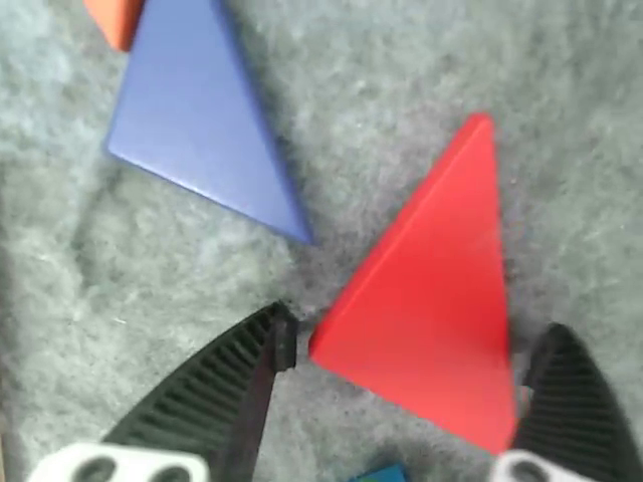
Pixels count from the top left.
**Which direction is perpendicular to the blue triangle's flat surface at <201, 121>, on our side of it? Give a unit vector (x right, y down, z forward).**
x=-0.06, y=0.33, z=-0.94

